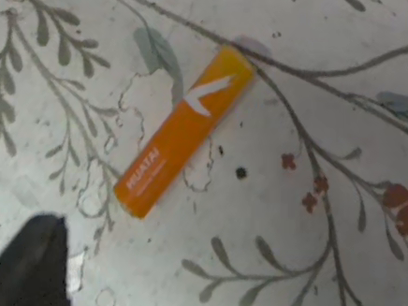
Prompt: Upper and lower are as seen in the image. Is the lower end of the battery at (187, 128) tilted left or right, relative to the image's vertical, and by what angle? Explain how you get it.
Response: Ends: lower (125, 207); upper (244, 54)
Result: 38 deg left

